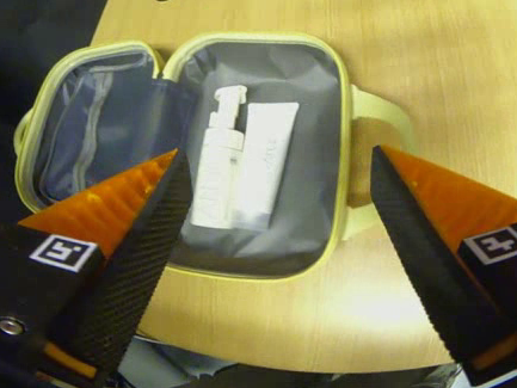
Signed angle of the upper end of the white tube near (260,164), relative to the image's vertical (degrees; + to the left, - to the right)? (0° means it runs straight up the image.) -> -12
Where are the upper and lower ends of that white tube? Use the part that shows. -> (274,99) and (246,229)
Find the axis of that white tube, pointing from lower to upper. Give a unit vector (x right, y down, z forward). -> [0.18, -0.98, -0.03]
